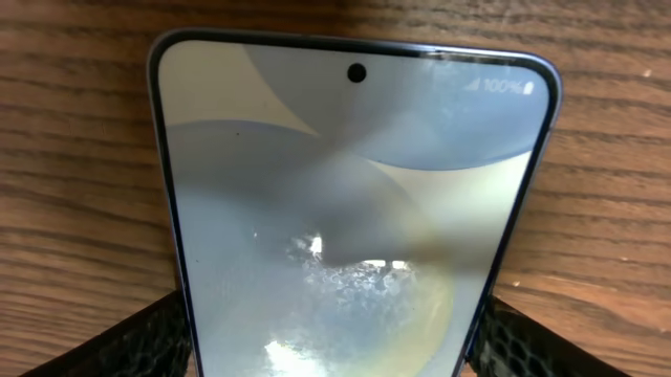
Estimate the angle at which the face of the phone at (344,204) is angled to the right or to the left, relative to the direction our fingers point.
1 deg left
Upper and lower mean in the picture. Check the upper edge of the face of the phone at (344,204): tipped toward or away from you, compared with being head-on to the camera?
toward
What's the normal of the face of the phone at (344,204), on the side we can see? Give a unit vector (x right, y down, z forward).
[-0.02, 0.40, -0.92]
